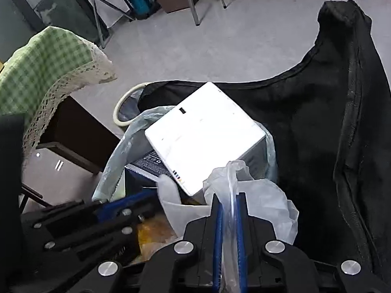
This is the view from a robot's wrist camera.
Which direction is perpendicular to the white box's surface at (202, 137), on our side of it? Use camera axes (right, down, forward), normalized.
(-0.25, -0.40, -0.88)
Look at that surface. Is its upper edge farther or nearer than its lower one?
Farther
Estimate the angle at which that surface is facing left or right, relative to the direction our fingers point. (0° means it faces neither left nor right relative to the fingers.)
10° left
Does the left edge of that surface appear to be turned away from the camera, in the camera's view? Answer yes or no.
Yes
